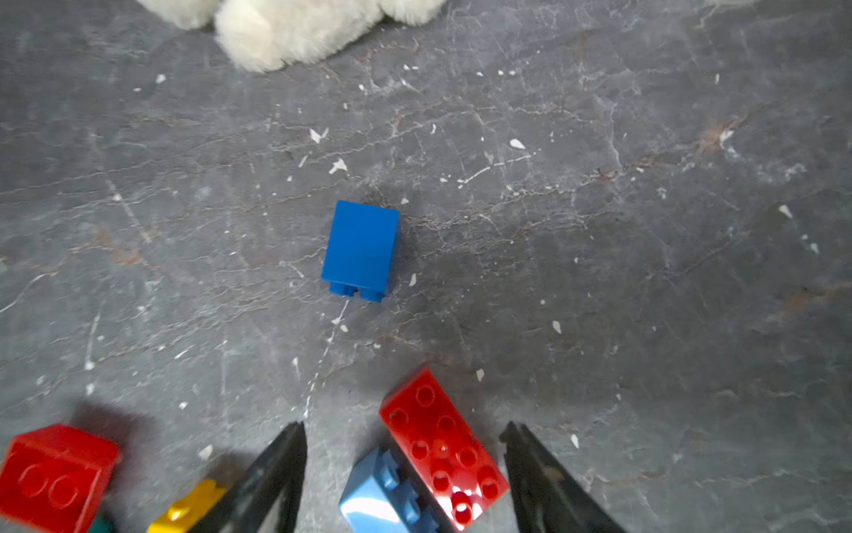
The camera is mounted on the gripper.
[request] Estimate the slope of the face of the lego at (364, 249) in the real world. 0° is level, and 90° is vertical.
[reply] 2°
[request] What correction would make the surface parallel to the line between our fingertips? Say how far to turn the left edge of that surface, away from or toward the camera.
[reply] turn it away from the camera by 1°
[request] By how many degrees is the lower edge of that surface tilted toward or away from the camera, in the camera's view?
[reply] toward the camera by 13°
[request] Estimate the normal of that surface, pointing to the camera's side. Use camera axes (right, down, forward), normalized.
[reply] x=0.06, y=-0.17, z=-0.98
